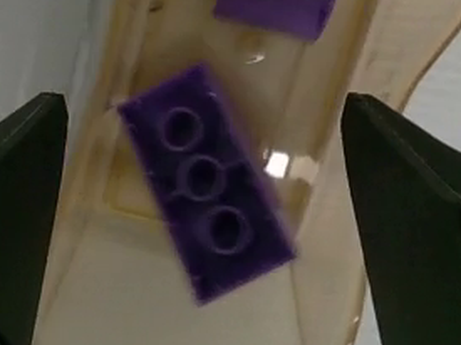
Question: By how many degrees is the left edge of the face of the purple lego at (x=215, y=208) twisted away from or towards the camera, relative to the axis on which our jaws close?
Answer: towards by 4°

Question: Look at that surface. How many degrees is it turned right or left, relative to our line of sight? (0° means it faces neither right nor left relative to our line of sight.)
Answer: right by 5°

